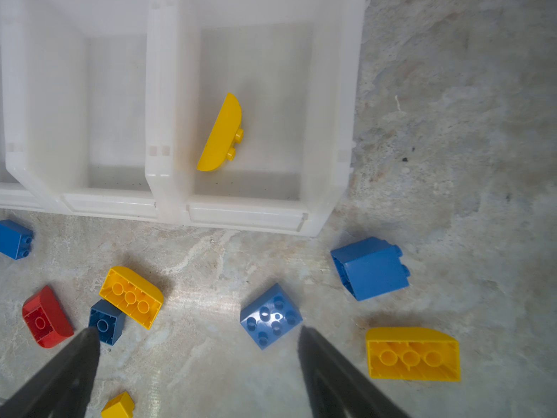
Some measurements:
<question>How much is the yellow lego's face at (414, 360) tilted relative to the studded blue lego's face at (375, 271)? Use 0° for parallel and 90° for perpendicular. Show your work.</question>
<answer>Normal (right, down, forward): [0.09, 0.01, -1.00]
Other normal: [0.10, 0.11, -0.99]
Result: 6 degrees</answer>
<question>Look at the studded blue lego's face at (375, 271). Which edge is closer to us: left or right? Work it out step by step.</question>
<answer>Normal (right, down, forward): [0.10, 0.11, -0.99]
Result: left</answer>
